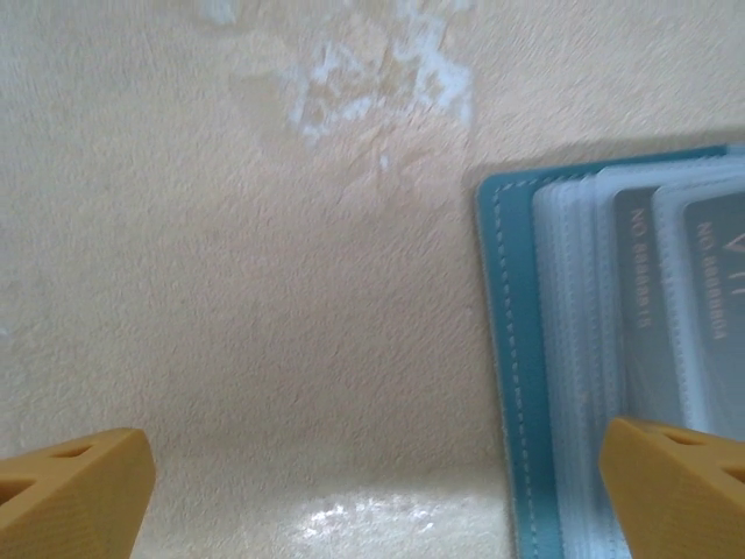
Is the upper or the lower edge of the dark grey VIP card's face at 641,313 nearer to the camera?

Upper.

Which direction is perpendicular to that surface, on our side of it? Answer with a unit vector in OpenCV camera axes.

[-0.06, 0.10, -0.99]

